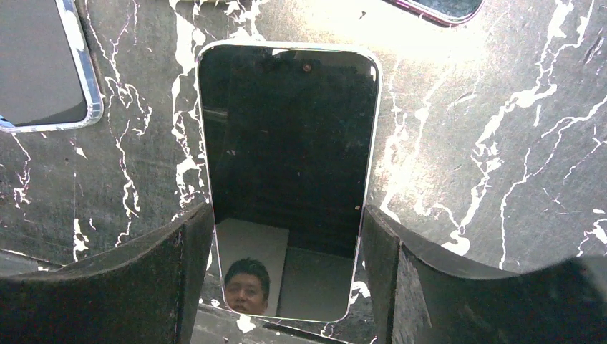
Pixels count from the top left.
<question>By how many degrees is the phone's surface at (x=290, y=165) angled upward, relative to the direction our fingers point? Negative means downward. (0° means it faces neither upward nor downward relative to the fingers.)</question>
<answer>26</answer>
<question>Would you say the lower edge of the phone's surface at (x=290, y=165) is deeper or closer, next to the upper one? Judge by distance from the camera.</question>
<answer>Deeper.</answer>
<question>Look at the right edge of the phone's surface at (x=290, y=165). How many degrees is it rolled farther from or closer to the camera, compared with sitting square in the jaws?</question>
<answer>7° closer to the camera.</answer>
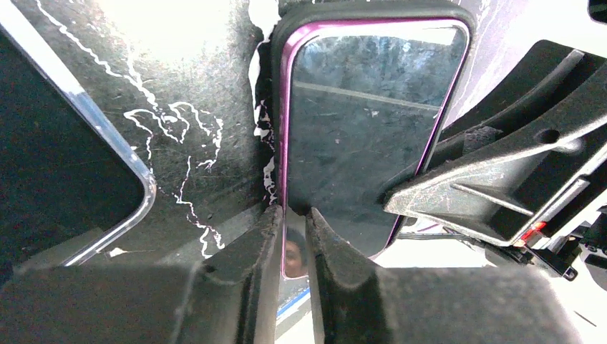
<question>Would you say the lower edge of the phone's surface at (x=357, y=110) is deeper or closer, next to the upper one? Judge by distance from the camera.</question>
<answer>Deeper.</answer>
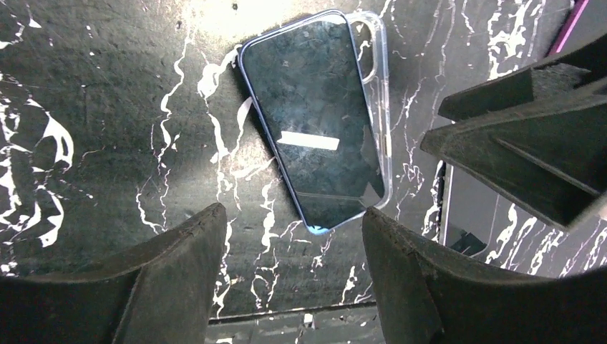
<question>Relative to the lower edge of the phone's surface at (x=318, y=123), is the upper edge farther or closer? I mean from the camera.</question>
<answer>Closer.</answer>
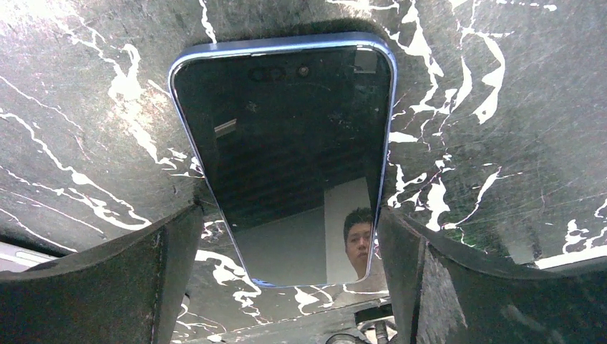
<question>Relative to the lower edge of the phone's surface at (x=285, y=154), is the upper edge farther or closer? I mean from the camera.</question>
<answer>Closer.</answer>
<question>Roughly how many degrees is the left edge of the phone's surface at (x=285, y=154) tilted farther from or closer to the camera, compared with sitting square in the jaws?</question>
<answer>0°.</answer>
